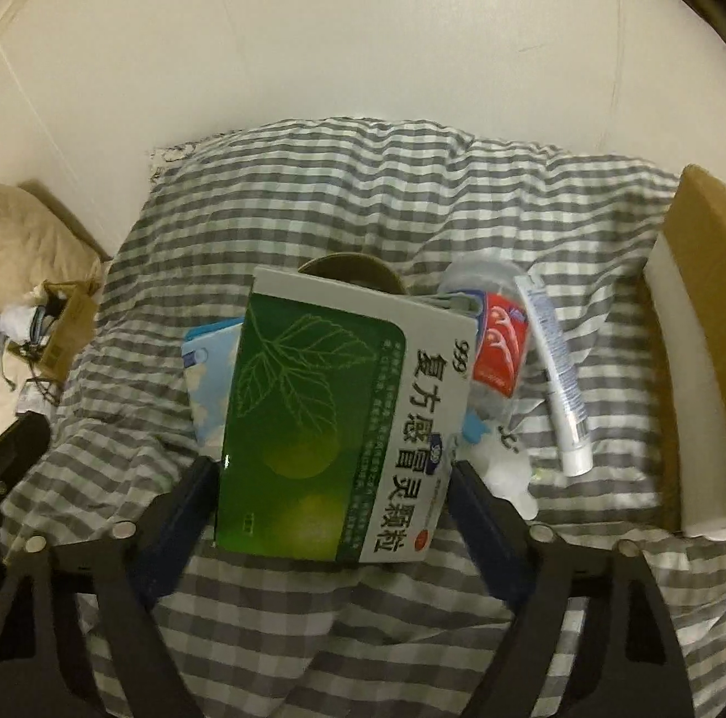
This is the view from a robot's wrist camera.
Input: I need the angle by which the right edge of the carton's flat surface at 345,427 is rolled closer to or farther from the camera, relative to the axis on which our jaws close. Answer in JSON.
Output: {"direction": "farther", "degrees": 11}
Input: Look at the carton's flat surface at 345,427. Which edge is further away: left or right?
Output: Right
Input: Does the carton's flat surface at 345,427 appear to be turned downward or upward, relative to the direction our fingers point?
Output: Up
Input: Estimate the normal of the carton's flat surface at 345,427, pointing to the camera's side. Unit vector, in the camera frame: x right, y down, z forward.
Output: x=0.27, y=0.03, z=-0.96
